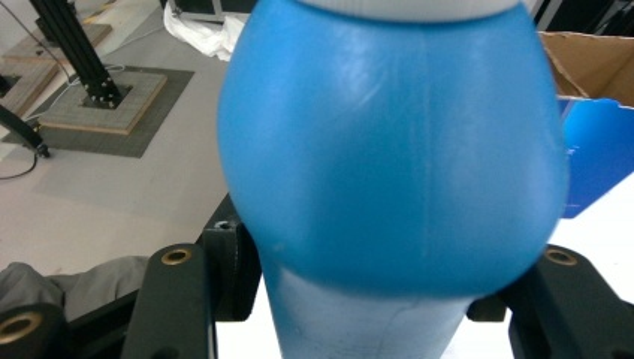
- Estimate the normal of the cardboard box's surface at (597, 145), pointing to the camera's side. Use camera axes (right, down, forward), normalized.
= x=-0.08, y=0.80, z=-0.60
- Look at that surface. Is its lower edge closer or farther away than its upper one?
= farther away
